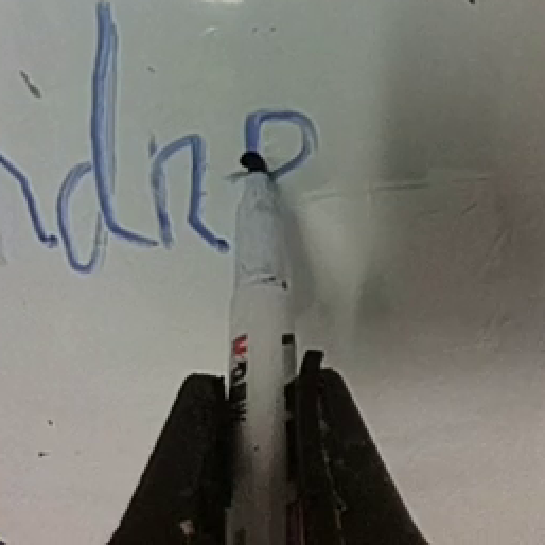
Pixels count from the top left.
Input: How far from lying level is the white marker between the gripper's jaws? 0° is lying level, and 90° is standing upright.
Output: 34°
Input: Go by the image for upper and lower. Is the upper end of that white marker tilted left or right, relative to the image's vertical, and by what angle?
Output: Right by 1°
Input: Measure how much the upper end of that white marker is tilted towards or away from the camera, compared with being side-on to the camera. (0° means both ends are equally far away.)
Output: Away from the camera by 56°
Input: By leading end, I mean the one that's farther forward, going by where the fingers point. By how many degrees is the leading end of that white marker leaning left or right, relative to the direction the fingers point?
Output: Right by 1°
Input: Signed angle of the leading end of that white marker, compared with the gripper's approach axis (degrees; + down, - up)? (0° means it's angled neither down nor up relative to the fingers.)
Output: 12
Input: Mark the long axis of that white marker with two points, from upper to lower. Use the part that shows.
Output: (264, 153) and (257, 544)
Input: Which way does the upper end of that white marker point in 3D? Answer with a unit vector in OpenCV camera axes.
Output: (0.00, -0.55, 0.84)
